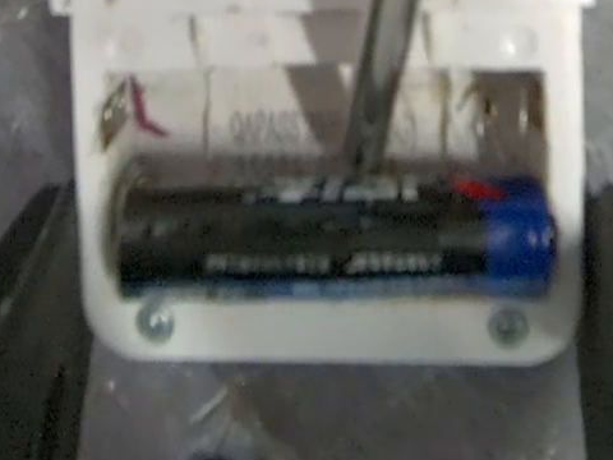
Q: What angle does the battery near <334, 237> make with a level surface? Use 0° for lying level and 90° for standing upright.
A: 1°.
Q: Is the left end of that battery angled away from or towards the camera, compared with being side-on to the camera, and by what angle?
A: Away by 5°.
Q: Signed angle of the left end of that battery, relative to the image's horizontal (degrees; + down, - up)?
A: 1
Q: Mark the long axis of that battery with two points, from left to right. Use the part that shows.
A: <114, 239> and <555, 234>
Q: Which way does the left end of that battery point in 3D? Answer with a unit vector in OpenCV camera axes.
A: [-0.99, 0.00, 0.11]
